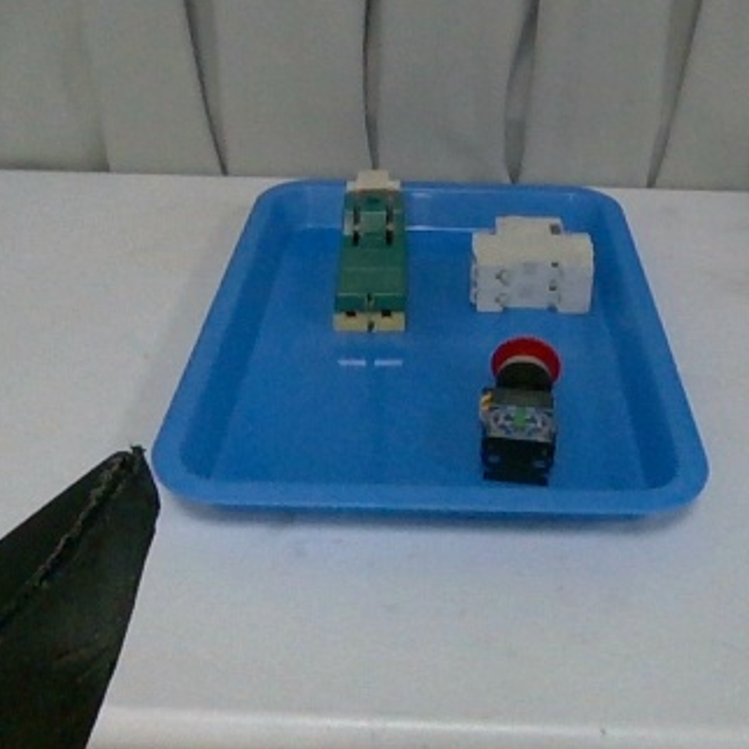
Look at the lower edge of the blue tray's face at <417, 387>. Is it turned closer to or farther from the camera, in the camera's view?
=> Closer to the camera.
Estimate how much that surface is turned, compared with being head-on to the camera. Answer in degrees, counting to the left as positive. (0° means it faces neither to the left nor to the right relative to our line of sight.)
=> 0
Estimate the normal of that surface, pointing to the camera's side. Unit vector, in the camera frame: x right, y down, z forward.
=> (-0.02, -0.79, -0.62)
